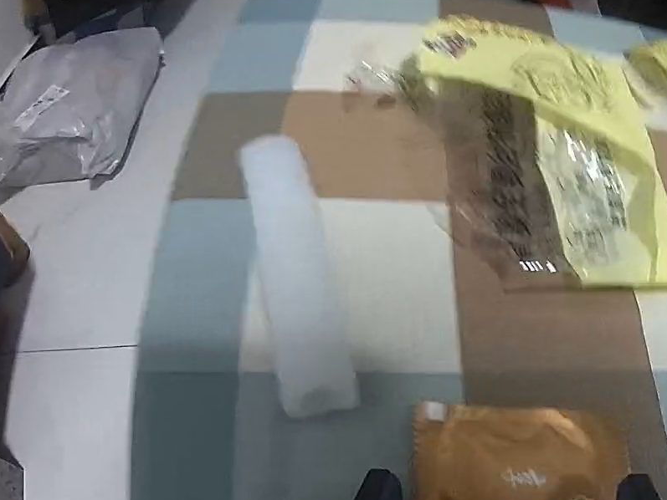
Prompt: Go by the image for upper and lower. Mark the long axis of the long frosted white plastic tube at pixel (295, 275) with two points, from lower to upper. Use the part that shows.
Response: (326, 414) and (274, 135)

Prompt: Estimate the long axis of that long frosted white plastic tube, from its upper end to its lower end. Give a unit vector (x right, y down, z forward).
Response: [0.20, 0.80, -0.57]

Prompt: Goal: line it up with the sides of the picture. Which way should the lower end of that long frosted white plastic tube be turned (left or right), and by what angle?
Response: turn it 11° left

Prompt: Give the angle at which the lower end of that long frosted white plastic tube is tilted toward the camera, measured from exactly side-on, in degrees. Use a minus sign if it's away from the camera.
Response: 36

